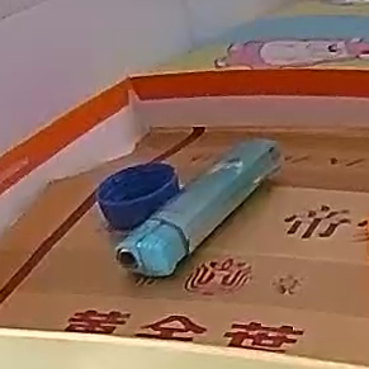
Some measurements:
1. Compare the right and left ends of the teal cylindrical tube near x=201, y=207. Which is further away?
the right end
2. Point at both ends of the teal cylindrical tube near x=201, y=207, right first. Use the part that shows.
x=274, y=142 and x=131, y=274
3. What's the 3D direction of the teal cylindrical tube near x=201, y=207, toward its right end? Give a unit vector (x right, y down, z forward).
(0.53, -0.48, 0.70)
